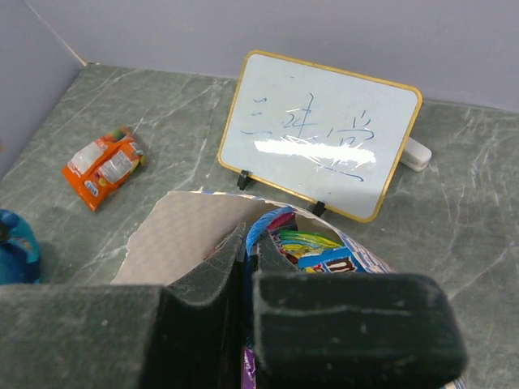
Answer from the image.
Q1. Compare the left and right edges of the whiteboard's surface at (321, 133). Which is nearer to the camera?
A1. the right edge

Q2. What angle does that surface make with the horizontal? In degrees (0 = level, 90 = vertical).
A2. 32°

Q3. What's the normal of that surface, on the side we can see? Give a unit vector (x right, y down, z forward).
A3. (-0.43, 0.08, -0.90)

